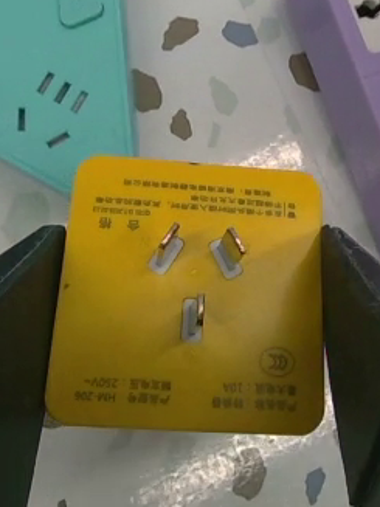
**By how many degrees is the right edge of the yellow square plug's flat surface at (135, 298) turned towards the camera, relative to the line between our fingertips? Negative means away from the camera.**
-5

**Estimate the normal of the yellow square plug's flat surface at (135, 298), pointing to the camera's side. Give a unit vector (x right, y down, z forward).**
[0.05, -0.16, -0.99]

